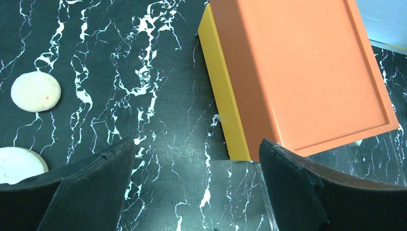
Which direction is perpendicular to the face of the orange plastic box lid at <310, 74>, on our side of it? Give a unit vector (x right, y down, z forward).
[0.24, -0.19, -0.95]
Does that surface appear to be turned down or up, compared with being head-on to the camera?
Up
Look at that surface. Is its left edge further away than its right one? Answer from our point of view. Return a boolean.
False
